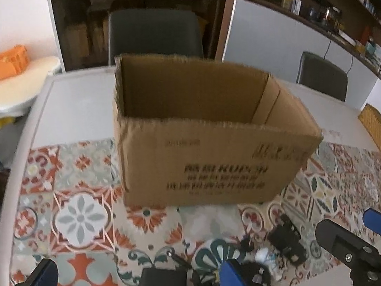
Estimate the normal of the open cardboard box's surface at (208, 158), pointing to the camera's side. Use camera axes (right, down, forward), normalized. [0.17, 0.72, -0.67]
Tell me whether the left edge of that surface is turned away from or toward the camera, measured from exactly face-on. Toward the camera.
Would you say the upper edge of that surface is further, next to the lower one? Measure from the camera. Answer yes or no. No.
